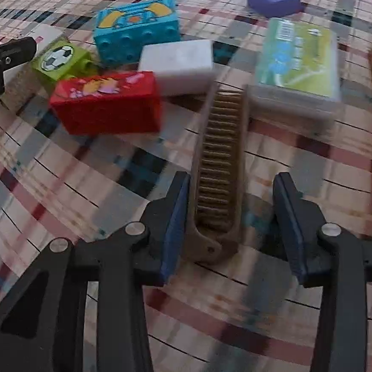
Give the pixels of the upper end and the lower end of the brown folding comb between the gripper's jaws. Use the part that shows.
(x=224, y=84) and (x=211, y=262)
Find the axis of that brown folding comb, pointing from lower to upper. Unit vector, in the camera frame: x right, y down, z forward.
[0.13, -0.90, 0.42]
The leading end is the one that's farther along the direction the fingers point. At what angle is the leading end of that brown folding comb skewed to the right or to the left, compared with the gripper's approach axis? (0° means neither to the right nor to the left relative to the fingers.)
3 deg to the right
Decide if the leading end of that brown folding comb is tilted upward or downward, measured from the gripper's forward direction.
upward
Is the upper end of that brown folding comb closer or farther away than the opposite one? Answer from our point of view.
farther away
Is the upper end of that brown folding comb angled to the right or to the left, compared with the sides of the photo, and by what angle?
4 deg to the right
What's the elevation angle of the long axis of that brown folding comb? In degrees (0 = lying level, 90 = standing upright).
3 deg
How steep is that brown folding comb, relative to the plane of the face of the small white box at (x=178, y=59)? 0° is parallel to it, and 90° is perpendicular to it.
3 deg
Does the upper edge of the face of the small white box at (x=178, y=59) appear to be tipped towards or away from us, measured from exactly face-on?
away from us
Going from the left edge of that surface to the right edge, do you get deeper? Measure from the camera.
no
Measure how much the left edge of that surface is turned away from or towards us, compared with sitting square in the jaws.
0 deg
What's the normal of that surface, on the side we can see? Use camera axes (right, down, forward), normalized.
[-0.14, -0.38, -0.91]
